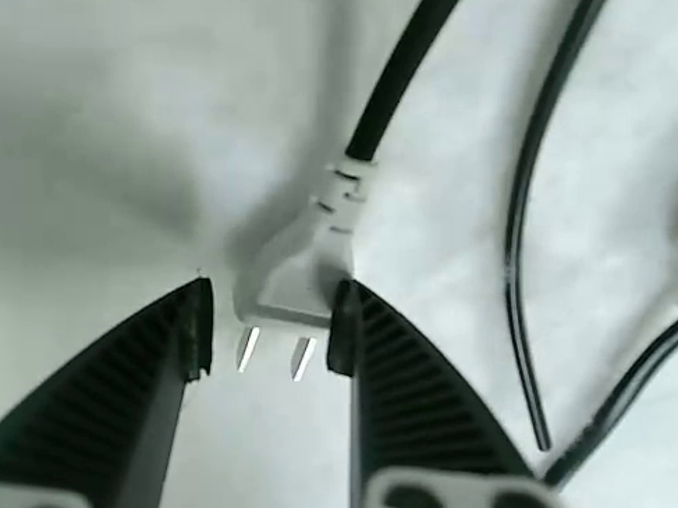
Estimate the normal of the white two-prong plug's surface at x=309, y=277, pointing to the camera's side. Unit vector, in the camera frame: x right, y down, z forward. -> x=0.20, y=0.40, z=-0.89
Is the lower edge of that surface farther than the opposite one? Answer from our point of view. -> Yep.
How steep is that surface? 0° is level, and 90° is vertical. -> 11 degrees.
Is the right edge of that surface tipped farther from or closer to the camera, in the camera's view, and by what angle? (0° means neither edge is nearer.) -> 10 degrees farther.
